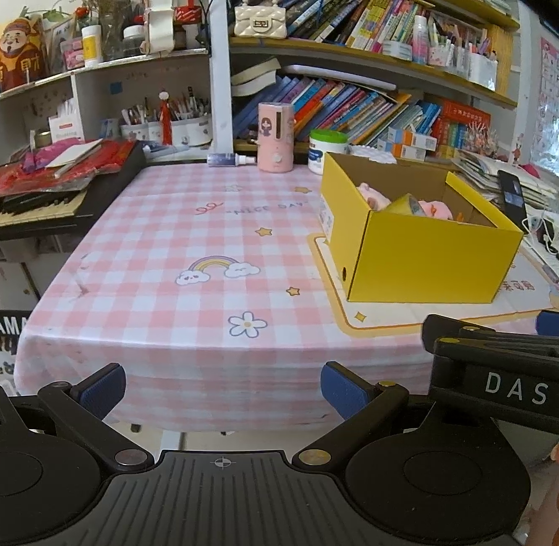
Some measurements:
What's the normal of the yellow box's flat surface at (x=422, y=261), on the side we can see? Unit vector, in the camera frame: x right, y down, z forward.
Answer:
x=0.06, y=0.61, z=-0.79
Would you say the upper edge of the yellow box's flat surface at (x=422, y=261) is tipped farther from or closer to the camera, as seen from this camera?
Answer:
Closer to the camera
